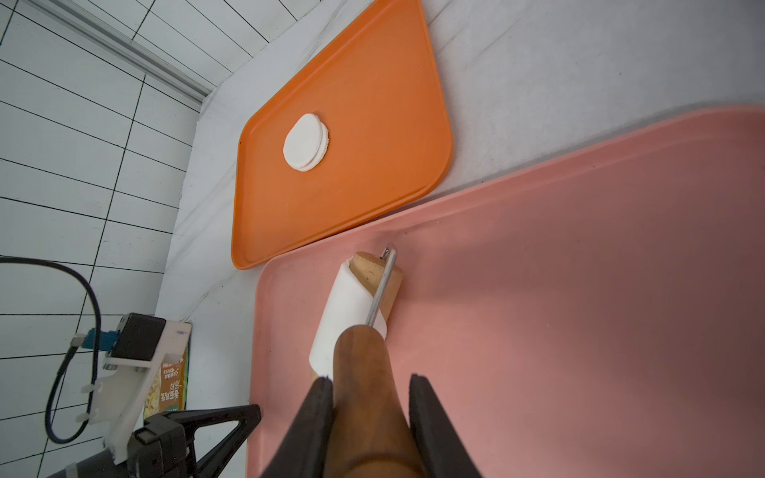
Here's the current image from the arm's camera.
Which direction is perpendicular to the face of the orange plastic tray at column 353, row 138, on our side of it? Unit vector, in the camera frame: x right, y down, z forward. x=-0.54, y=-0.21, z=-0.81
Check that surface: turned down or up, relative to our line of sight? Up.
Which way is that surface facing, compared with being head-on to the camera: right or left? Left.
